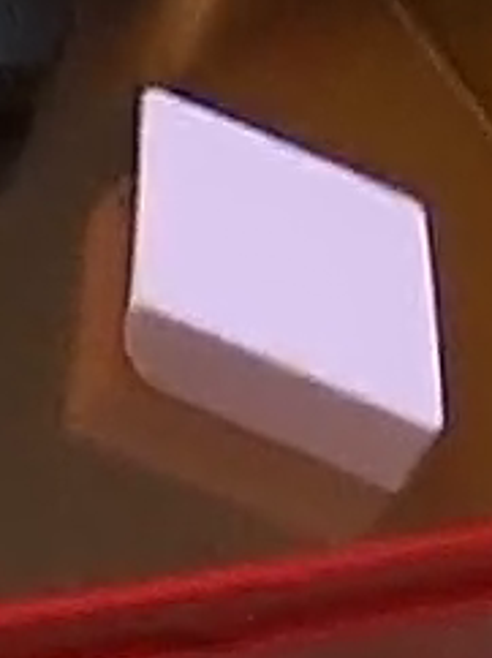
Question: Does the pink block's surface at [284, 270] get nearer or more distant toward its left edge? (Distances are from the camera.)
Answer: Nearer

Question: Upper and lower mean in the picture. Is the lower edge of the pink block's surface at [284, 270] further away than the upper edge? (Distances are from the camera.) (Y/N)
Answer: N

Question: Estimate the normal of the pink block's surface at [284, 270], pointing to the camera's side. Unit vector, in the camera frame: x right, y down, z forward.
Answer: [0.41, -0.68, -0.60]

